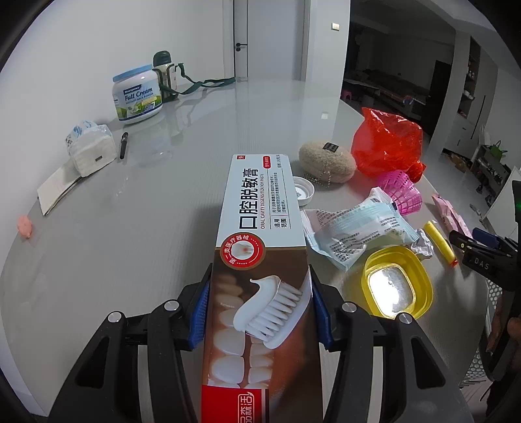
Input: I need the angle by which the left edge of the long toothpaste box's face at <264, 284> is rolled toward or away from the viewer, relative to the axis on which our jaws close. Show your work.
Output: Normal (right, down, forward): x=0.00, y=-0.69, z=-0.72
Line between the fingertips: x=1.00, y=0.01, z=0.01
Result: 1 deg away
